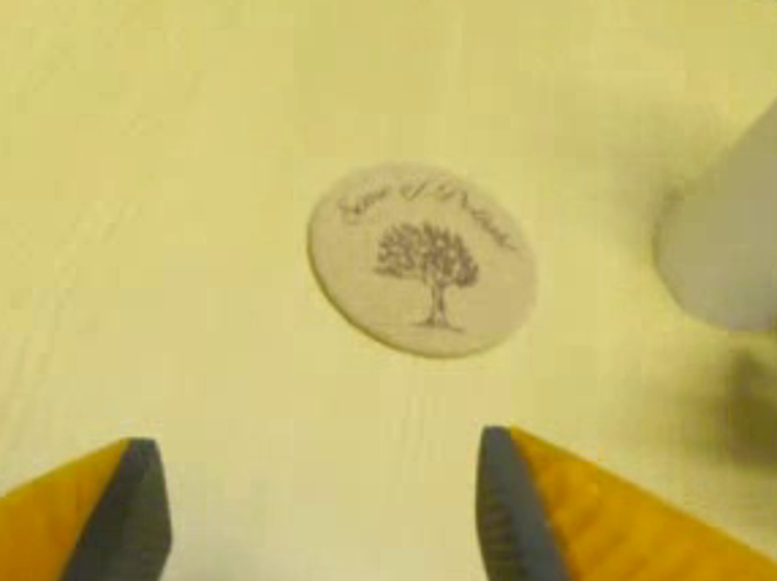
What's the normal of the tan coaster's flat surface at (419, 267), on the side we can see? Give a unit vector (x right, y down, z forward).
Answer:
[0.37, -0.49, -0.79]
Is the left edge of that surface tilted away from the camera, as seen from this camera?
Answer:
no
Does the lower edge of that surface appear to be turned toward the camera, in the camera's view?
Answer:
yes
